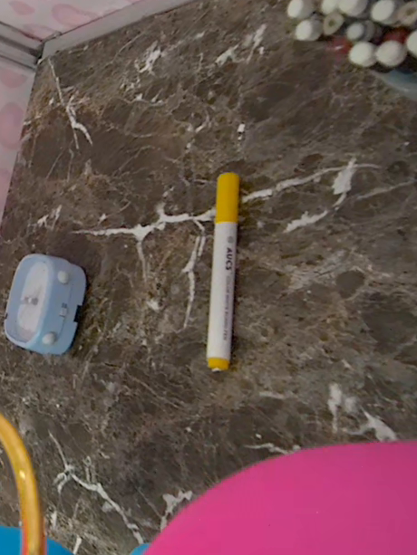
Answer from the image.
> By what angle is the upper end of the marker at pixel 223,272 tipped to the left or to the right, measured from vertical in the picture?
to the right by 4°
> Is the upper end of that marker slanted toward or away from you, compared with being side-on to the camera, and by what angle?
away from me by 14°
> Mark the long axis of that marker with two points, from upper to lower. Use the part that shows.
229,173 and 217,370
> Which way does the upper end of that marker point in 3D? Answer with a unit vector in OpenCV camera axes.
x=0.06, y=-0.97, z=0.22
